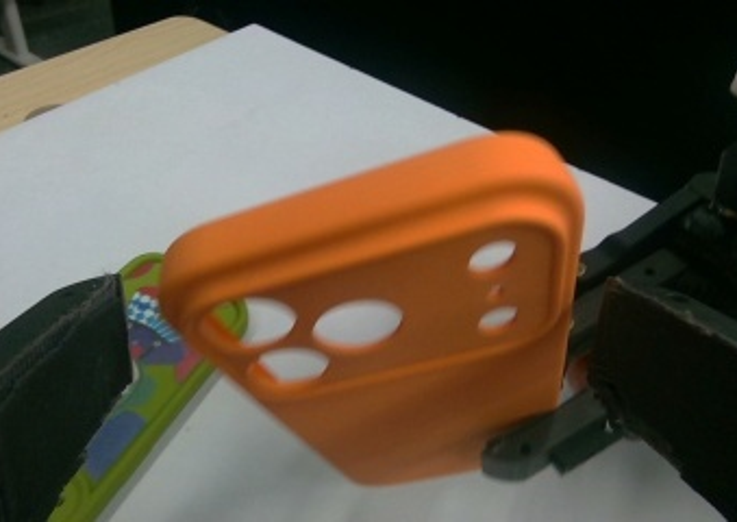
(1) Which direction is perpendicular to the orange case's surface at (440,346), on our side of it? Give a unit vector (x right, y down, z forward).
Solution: [0.18, 0.77, -0.62]
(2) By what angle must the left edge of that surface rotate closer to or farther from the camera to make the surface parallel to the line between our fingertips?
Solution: turn it 7 degrees farther from the camera
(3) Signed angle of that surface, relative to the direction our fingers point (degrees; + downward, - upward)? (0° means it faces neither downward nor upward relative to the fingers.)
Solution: 33
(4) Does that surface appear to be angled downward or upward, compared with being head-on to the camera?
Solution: downward
